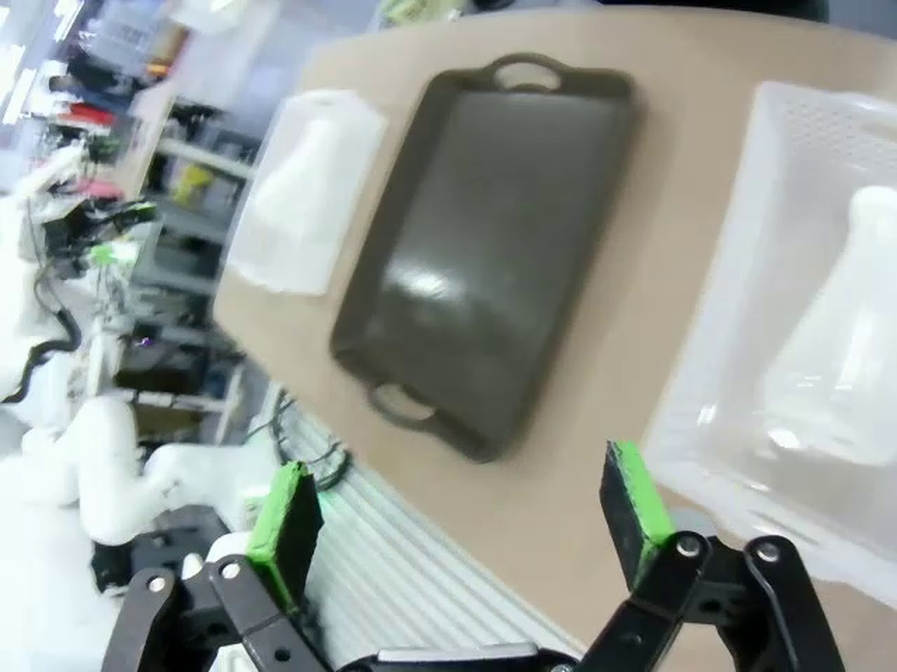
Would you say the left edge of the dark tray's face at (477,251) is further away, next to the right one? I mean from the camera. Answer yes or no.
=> yes
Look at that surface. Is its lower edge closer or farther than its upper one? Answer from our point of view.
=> closer
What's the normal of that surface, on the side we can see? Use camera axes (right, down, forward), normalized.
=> x=-0.65, y=-0.15, z=-0.75
